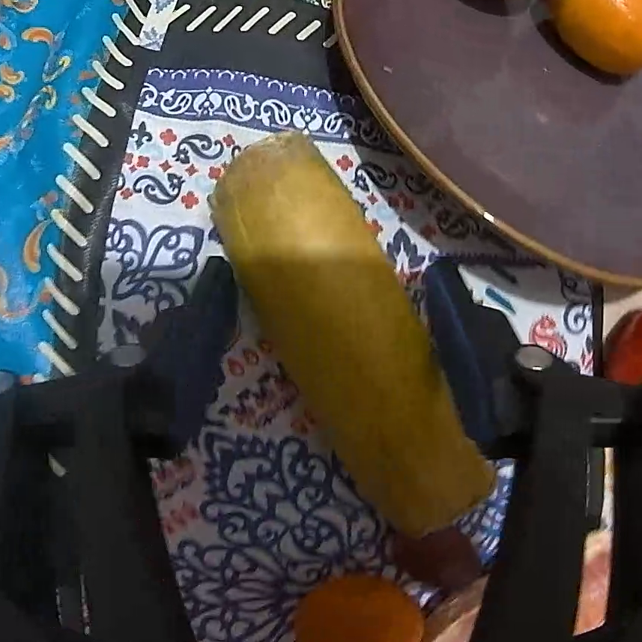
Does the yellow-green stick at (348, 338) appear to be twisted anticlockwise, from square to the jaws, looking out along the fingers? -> Yes
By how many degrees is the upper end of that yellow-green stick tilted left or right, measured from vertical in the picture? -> Left by 27 degrees
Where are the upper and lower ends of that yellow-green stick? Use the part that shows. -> (254, 144) and (450, 522)
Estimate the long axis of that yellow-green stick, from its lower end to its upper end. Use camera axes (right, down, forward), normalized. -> [-0.44, -0.90, -0.07]
